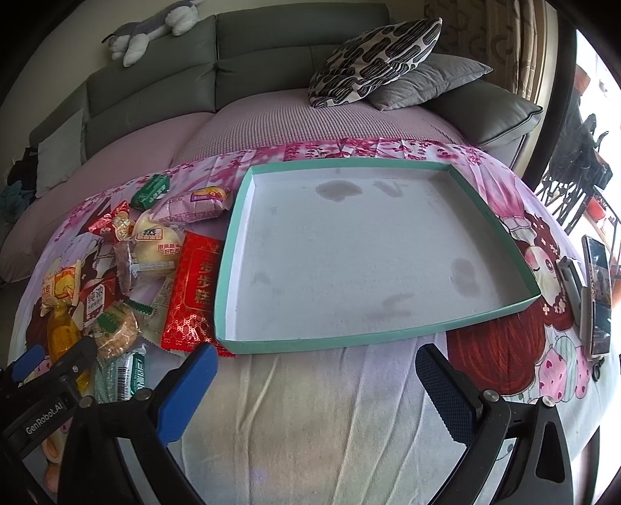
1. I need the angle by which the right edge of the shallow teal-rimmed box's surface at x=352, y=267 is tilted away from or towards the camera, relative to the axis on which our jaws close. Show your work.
Normal (right, down, forward): (-0.05, -0.65, -0.76)
Line between the fingertips: (1.00, 0.00, -0.02)
Result: 2° towards
